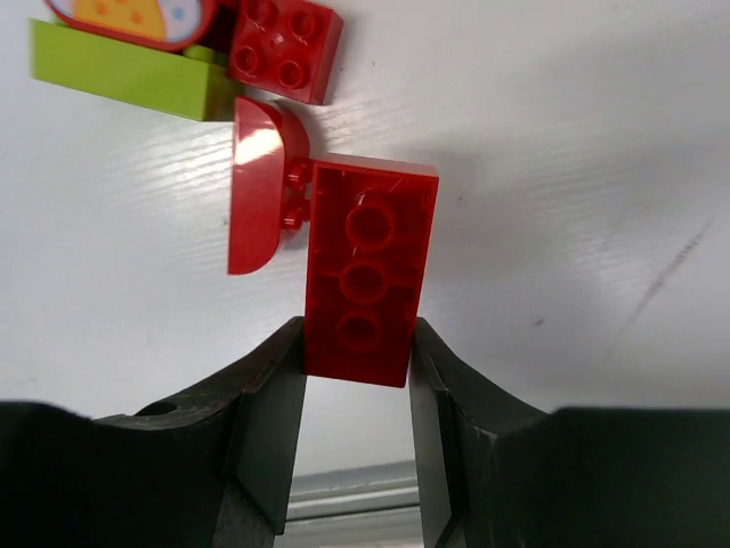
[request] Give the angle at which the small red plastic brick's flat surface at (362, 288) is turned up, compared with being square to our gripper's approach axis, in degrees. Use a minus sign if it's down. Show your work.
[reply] Normal (right, down, forward): (-0.11, 0.33, -0.94)
Fingers: (0.02, -0.77, 0.64)
Result: 31
